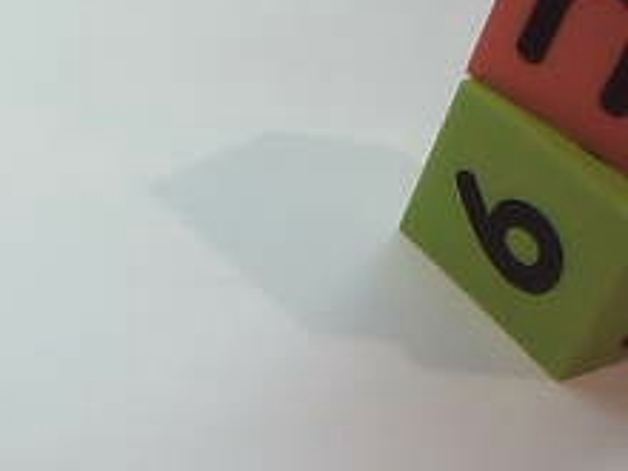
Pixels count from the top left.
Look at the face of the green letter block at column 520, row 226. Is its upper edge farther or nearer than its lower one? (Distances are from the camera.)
Nearer
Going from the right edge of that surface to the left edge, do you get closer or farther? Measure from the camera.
Farther
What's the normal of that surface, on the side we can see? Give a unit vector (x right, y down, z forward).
x=-0.71, y=0.22, z=-0.66
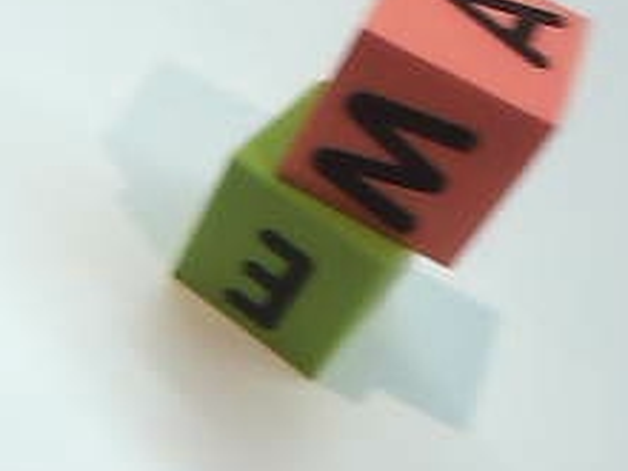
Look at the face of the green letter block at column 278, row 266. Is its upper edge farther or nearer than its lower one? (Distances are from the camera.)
Nearer
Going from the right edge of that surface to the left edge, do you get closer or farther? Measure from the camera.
Farther
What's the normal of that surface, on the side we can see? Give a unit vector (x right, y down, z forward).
x=-0.43, y=0.45, z=-0.78
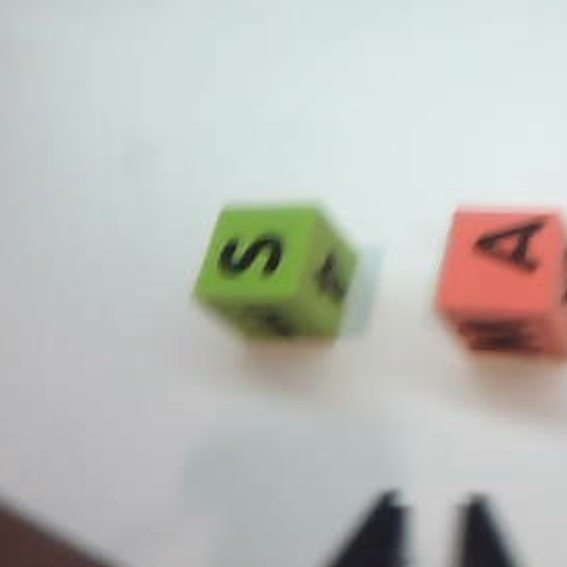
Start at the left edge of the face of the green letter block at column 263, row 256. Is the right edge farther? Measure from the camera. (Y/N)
N
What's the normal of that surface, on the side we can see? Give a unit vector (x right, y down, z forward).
x=-0.42, y=-0.49, z=-0.77
